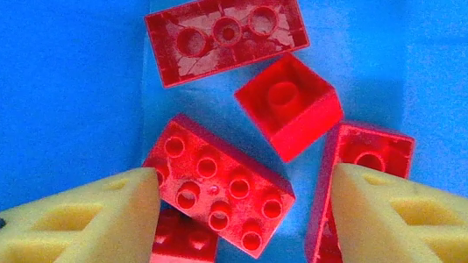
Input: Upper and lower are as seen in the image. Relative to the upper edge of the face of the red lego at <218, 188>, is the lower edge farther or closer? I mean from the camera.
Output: farther
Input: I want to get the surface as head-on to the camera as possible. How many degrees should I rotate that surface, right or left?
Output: turn it right by 4 degrees
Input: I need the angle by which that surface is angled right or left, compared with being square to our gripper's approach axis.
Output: right by 1 degree
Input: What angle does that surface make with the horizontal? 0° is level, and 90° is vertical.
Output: 2 degrees
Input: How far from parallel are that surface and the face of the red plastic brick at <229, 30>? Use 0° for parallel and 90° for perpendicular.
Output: 3 degrees
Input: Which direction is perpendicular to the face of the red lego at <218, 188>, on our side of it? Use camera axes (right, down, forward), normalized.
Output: [-0.02, 0.20, -0.98]
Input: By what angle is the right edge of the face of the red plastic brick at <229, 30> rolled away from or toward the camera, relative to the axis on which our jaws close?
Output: toward the camera by 1 degree
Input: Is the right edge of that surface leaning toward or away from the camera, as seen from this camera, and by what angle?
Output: toward the camera by 4 degrees
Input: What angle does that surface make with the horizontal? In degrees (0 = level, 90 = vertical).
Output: 1 degree
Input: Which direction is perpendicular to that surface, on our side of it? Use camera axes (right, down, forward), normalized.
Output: [-0.05, 0.22, -0.97]
